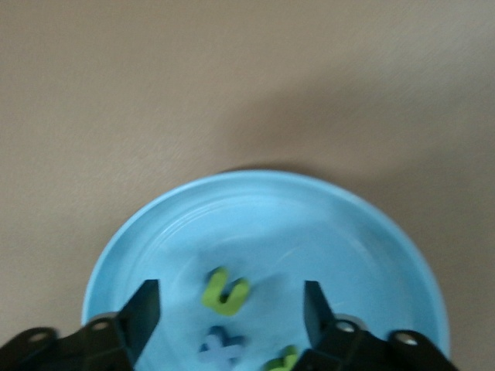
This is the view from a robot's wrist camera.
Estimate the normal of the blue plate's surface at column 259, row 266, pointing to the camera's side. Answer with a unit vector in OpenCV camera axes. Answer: (-0.09, 0.16, -0.98)
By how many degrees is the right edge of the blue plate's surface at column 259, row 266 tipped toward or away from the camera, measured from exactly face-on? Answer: Toward the camera by 3°
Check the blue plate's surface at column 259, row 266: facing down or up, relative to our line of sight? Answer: Down
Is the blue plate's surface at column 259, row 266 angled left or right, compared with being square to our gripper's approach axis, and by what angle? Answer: Left by 5°
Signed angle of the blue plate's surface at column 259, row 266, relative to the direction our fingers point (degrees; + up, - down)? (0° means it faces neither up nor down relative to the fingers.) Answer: -5
